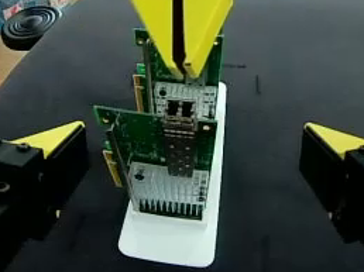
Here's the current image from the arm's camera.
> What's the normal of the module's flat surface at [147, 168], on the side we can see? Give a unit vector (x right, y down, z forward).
[-0.15, 0.72, -0.67]
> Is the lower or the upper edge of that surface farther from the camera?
the lower edge
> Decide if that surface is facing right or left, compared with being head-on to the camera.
left
